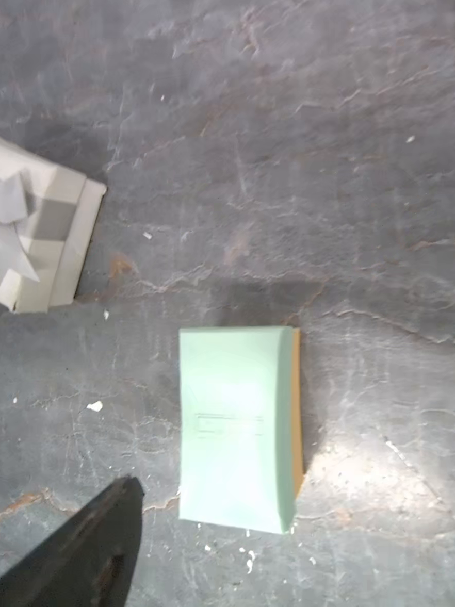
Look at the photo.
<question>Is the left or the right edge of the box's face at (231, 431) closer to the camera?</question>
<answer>Right.</answer>
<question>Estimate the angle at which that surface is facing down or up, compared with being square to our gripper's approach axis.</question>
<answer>Up by 29°.</answer>
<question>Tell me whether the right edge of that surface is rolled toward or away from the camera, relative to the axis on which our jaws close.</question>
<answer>Toward.</answer>
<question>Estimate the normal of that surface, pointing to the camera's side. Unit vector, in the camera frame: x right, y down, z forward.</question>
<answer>[-0.47, -0.03, -0.88]</answer>
